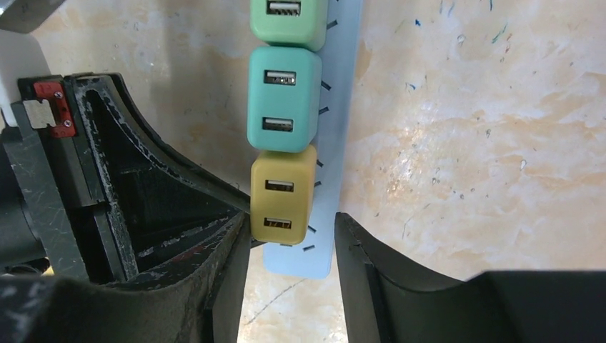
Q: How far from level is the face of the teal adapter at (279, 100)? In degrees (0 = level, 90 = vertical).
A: 2°
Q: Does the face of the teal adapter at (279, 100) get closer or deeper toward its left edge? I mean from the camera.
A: deeper
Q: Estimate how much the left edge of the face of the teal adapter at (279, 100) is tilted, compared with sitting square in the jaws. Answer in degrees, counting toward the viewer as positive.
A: -6
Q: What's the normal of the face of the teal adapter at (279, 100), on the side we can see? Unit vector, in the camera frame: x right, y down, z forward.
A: x=-0.09, y=0.30, z=-0.95
